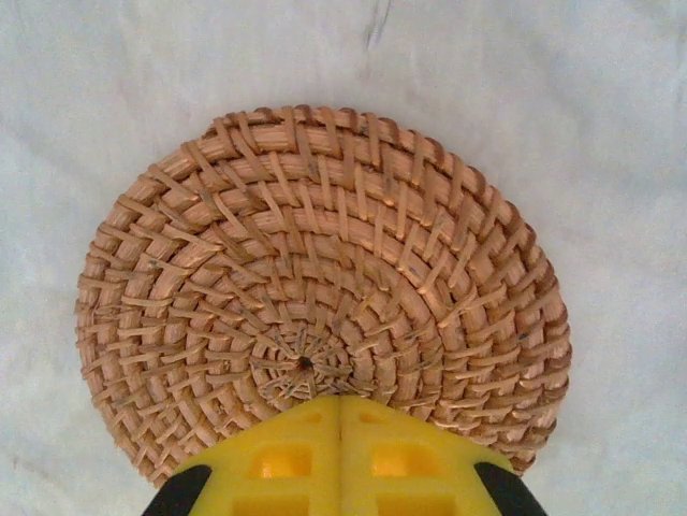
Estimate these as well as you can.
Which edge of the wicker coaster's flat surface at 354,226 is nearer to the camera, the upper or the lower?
The upper edge.

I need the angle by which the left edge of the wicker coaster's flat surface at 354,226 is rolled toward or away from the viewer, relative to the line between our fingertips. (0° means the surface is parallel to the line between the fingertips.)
Away from the viewer by 4 degrees.

